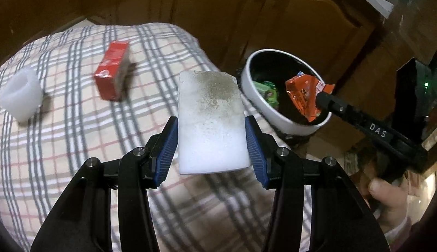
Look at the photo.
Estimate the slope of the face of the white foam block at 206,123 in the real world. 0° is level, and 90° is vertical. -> 8 deg
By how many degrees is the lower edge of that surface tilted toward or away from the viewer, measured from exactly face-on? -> toward the viewer by 20 deg
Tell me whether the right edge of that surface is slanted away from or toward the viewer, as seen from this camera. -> away from the viewer
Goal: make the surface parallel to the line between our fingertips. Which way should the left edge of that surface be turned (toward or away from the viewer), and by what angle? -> turn it away from the viewer by 9 deg
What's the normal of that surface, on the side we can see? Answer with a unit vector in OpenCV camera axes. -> x=0.20, y=-0.33, z=-0.92
